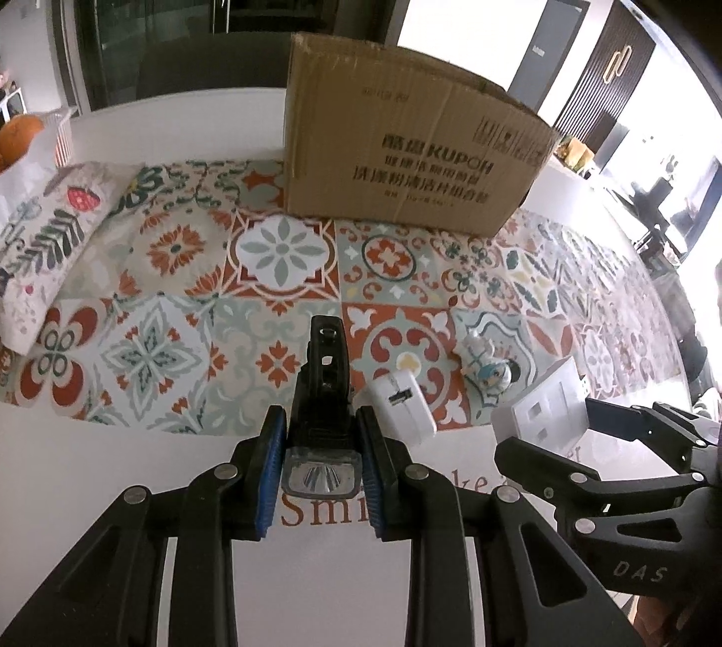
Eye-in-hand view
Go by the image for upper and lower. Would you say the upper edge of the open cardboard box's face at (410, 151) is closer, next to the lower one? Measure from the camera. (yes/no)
yes
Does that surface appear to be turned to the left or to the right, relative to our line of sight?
right
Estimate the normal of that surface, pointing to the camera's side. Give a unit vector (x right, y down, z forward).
[0.13, 0.88, -0.45]
